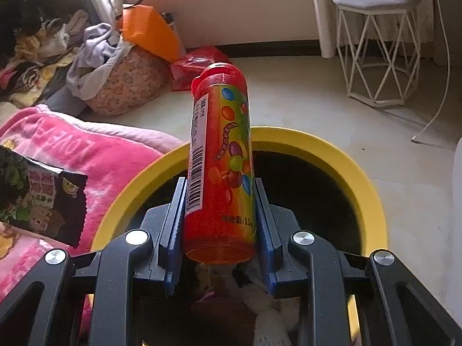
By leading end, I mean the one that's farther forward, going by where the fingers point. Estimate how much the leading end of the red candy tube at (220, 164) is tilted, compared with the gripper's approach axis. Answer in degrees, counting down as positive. -34
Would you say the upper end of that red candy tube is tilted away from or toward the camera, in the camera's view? away
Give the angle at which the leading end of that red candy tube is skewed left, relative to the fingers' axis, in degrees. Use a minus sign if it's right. 1
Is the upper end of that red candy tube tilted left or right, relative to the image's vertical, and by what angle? left by 1°
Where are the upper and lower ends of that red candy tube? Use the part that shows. (219, 63) and (221, 265)
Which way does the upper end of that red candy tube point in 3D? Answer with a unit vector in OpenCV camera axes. (-0.03, -0.87, 0.50)
